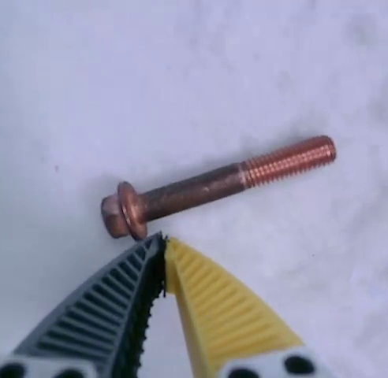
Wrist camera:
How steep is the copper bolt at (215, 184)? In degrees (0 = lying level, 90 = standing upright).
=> 3 degrees
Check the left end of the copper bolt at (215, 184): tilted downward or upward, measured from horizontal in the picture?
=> downward
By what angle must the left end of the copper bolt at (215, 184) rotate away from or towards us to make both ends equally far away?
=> turn it towards us by 3 degrees
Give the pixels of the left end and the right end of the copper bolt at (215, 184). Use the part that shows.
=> (103, 221) and (334, 145)
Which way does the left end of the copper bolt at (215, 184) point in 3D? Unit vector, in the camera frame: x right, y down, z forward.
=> (-0.94, 0.31, 0.10)
